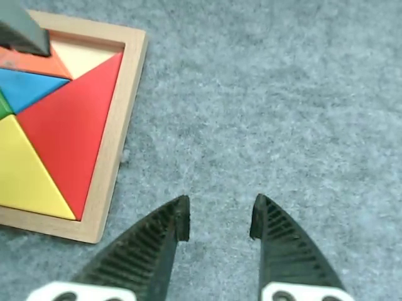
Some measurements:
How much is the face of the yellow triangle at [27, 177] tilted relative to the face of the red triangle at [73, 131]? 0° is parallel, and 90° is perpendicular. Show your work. Normal (right, down, forward): (-0.02, -0.12, -0.99)
Other normal: (-0.02, -0.14, -0.99)
Result: 1 degree
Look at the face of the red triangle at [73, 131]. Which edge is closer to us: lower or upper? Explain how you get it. Normal (right, down, forward): (-0.02, -0.14, -0.99)
Result: lower
